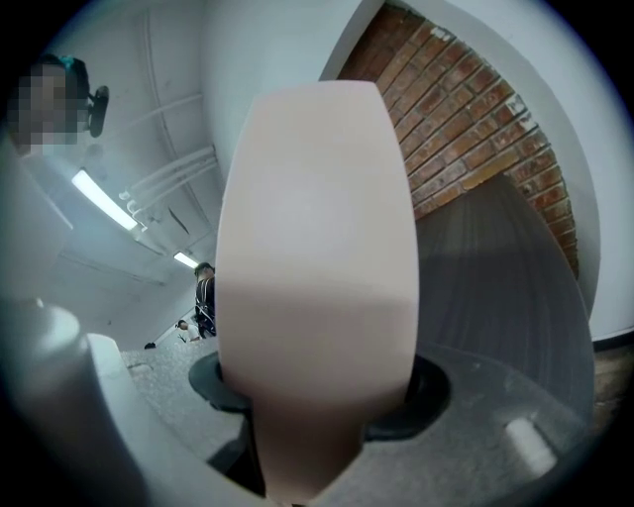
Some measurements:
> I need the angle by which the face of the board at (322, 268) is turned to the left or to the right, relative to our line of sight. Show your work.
Normal (right, down, forward): [0.01, -0.09, -1.00]
Result: Right by 3°
